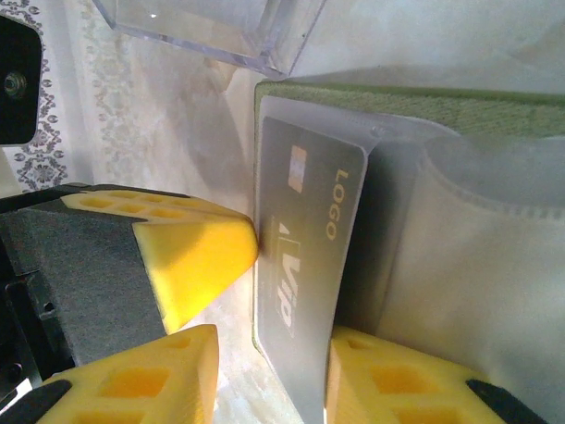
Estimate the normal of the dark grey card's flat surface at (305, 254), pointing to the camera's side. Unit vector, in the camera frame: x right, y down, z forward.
[-0.90, 0.09, -0.43]
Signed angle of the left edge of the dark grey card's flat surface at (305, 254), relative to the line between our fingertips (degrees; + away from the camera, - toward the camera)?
66
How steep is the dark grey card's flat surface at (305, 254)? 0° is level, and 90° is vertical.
9°.
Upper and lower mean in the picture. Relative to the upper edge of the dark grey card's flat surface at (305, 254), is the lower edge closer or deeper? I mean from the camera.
Deeper.
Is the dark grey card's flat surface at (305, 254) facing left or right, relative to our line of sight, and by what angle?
62° left.
